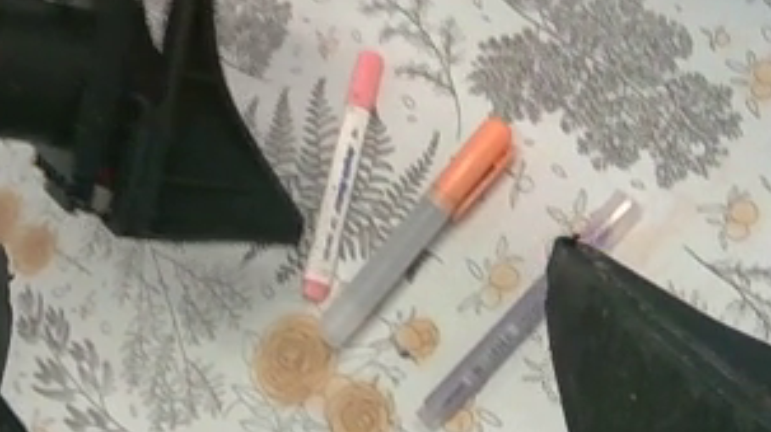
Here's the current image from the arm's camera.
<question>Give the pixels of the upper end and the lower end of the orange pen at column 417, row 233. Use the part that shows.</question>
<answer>column 510, row 127 and column 325, row 338</answer>
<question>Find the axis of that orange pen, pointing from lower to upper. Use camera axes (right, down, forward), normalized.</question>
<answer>(0.66, -0.75, 0.02)</answer>
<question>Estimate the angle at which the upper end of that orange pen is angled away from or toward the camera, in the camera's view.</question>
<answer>1° away.</answer>
